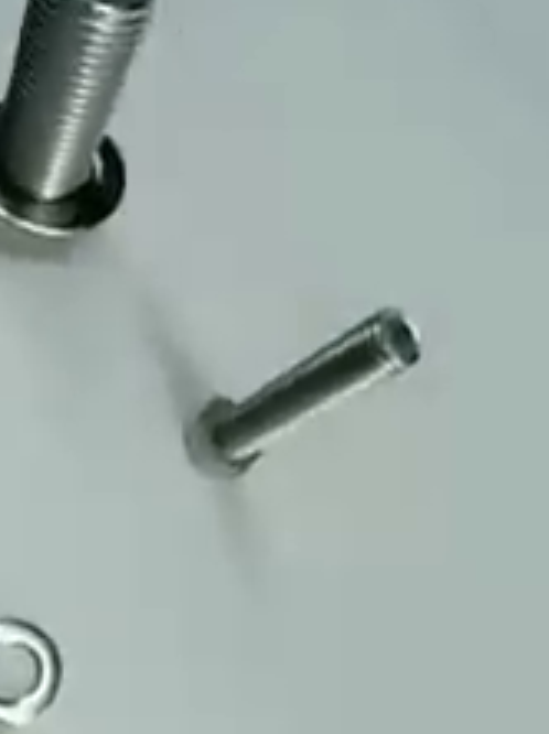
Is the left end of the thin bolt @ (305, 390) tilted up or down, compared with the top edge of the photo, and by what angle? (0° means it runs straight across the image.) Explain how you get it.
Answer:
Ends: left (194, 453); right (411, 326)
Result: Down by 30 degrees.
